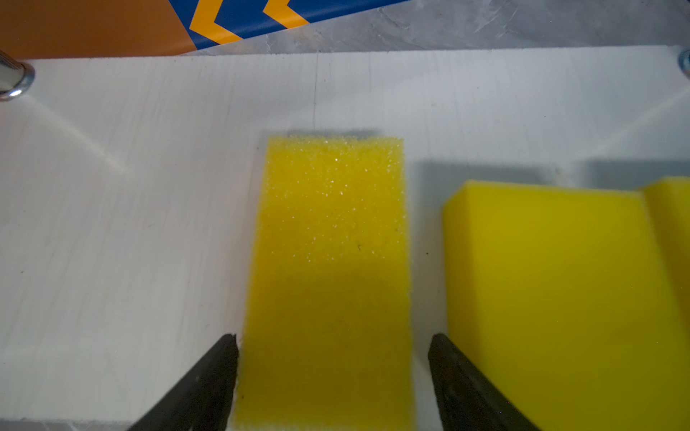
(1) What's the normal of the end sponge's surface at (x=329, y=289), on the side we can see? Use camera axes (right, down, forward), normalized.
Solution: [-0.01, -0.28, -0.96]
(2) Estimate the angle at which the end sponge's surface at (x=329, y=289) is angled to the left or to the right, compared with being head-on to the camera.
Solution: 4 degrees to the left
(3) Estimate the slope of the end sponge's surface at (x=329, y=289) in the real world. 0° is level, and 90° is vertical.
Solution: 1 degree
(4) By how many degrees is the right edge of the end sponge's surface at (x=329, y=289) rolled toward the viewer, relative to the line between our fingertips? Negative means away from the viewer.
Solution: 3
